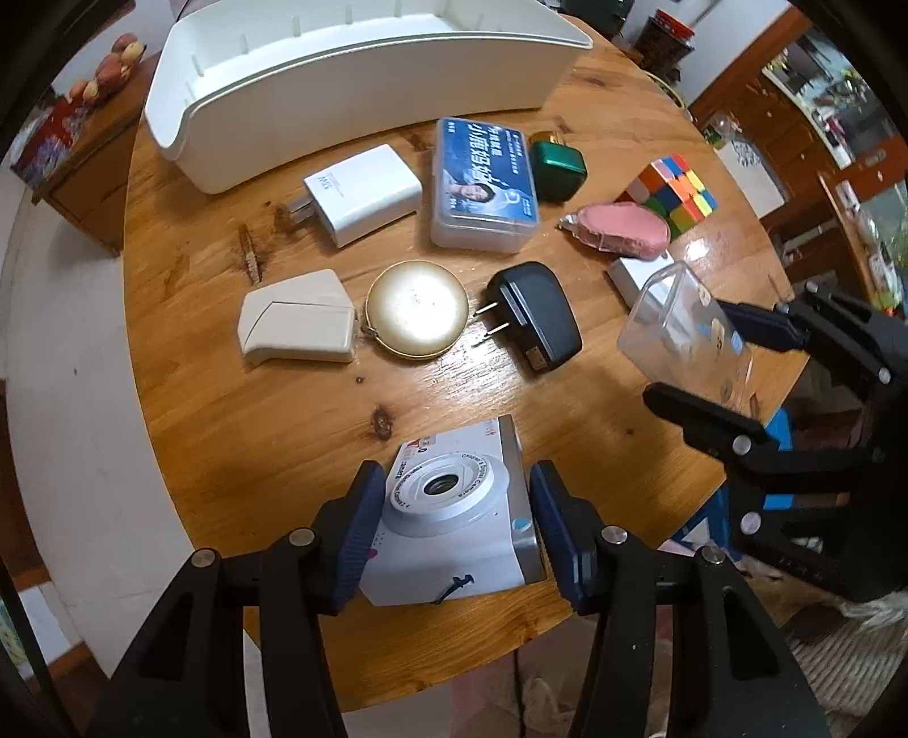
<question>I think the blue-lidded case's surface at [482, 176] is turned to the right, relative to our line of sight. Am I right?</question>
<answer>yes</answer>
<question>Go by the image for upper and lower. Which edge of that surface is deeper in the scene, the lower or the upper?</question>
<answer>upper</answer>
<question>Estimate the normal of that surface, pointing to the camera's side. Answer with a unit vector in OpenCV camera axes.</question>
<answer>(0.19, -0.16, -0.97)</answer>
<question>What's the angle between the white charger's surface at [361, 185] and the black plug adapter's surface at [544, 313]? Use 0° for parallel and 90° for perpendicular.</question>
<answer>1 degree</answer>
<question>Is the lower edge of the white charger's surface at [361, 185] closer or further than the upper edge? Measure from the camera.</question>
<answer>closer</answer>
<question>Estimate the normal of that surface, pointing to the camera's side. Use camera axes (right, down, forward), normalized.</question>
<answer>(0.20, -0.15, -0.97)</answer>
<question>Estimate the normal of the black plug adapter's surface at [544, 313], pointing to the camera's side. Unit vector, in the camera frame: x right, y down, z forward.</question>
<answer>(0.22, -0.14, -0.97)</answer>
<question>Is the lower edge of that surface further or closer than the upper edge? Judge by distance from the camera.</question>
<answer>closer</answer>
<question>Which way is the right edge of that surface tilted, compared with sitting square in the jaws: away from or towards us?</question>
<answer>away</answer>
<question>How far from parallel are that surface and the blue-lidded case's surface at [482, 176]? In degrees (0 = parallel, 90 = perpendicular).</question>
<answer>2 degrees</answer>
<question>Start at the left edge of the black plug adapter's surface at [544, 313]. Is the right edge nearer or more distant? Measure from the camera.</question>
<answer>more distant</answer>
